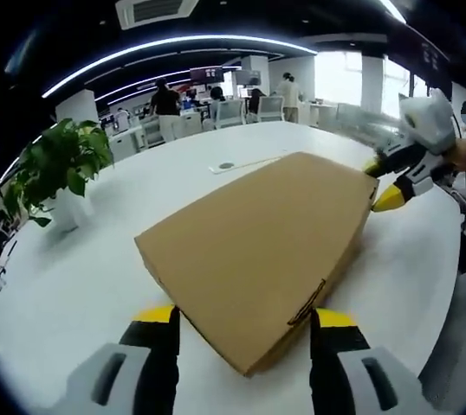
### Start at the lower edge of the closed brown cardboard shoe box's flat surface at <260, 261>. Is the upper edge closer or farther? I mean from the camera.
Farther.

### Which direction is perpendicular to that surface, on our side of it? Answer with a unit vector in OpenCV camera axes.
[-0.07, -0.77, -0.64]

